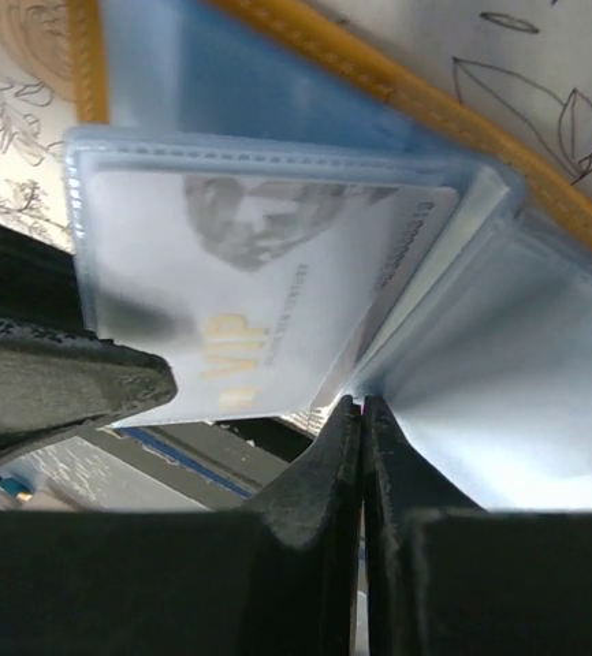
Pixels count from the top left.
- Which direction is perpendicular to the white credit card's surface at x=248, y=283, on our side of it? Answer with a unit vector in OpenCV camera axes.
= x=0.16, y=0.84, z=-0.52
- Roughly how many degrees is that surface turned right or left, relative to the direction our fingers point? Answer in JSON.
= {"direction": "right", "degrees": 13}
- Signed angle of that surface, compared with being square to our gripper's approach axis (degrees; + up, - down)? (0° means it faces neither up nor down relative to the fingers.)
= -10
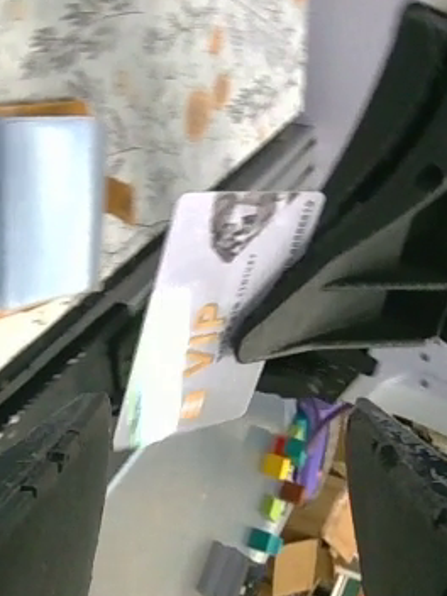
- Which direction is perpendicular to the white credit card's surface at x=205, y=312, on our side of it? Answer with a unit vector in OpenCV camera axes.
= x=0.63, y=0.50, z=-0.60
